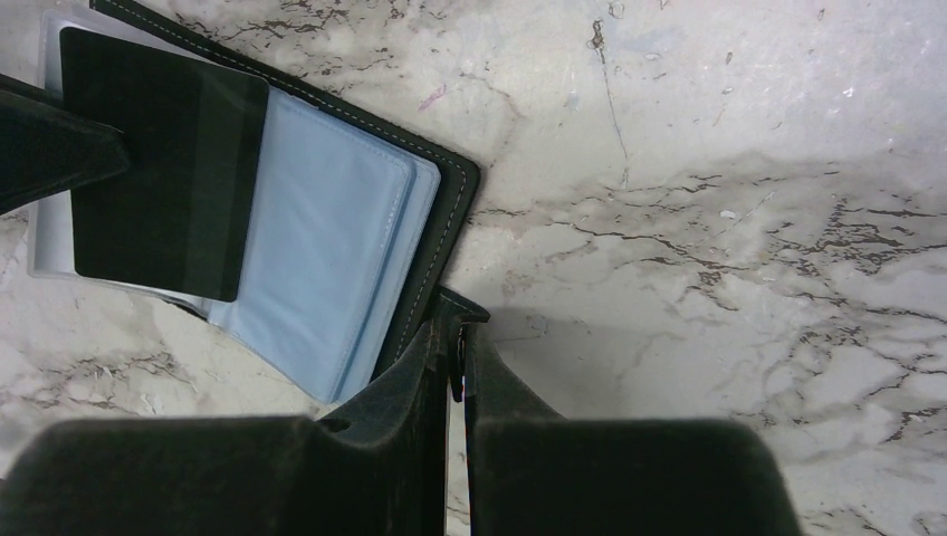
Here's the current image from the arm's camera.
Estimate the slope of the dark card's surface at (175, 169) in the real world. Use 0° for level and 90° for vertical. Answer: 28 degrees
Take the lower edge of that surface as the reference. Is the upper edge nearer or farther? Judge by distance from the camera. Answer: nearer
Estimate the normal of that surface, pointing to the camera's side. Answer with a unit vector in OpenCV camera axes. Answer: [0.14, 0.43, -0.89]
